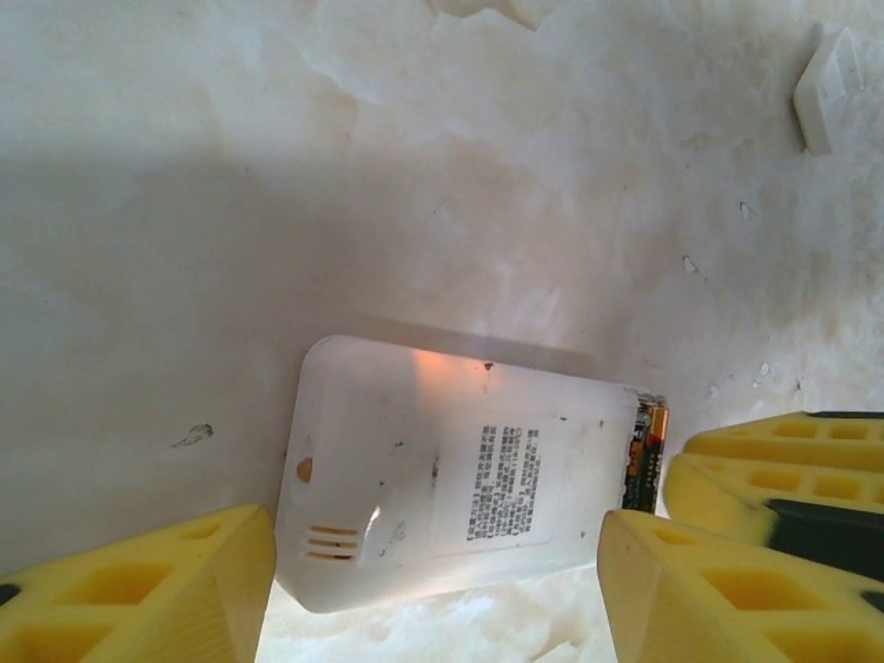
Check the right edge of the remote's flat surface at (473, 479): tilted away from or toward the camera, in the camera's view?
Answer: Away.
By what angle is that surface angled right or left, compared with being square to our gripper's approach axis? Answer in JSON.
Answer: {"direction": "right", "degrees": 39}
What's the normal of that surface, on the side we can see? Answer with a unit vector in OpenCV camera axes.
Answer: [0.61, 0.04, -0.79]
